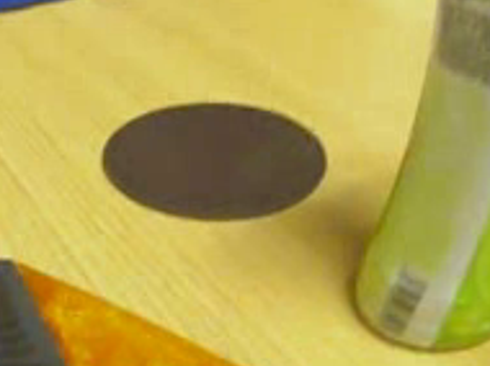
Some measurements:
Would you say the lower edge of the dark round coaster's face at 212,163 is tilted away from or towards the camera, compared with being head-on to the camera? towards
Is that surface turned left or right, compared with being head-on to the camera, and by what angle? 6° right
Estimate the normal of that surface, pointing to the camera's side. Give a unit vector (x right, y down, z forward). (0.09, -0.79, -0.61)
